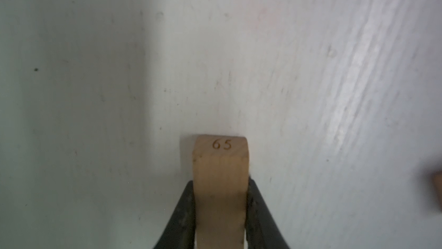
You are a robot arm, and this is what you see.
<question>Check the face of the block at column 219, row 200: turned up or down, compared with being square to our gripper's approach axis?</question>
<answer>up</answer>
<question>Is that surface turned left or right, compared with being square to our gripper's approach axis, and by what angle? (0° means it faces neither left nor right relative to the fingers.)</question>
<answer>5 degrees left</answer>
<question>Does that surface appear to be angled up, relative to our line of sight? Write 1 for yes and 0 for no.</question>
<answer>0</answer>
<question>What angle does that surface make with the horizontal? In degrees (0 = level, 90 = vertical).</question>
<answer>5 degrees</answer>
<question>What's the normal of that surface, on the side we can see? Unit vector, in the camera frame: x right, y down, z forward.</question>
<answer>[-0.09, 0.43, -0.90]</answer>
